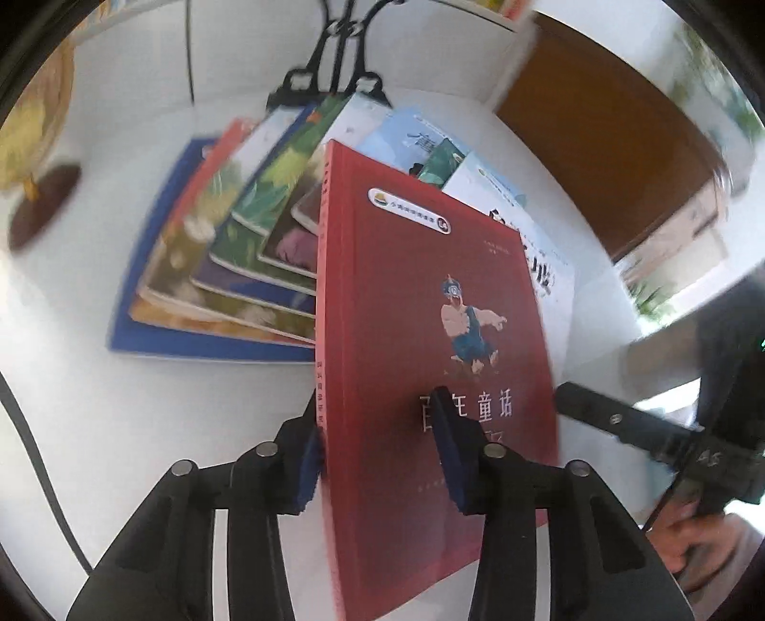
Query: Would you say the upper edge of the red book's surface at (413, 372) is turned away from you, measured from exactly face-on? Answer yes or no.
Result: yes
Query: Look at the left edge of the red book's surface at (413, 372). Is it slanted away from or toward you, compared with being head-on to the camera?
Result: toward
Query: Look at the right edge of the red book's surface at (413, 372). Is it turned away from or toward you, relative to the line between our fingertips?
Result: away
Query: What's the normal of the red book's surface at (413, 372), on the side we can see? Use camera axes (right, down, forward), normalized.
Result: x=0.52, y=-0.29, z=-0.80
